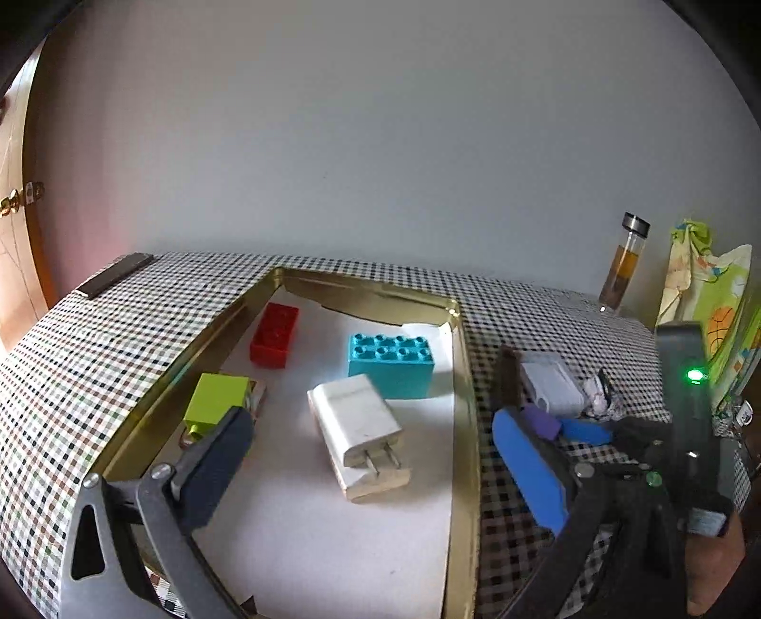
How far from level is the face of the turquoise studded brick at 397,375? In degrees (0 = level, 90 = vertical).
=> 90 degrees
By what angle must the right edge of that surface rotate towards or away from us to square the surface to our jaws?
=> 0 degrees
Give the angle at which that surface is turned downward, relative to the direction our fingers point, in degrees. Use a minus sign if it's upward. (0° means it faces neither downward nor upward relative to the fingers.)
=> 17
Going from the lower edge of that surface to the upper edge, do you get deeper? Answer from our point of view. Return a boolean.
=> False
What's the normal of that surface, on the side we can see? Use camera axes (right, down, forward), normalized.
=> (0.04, 0.49, -0.87)
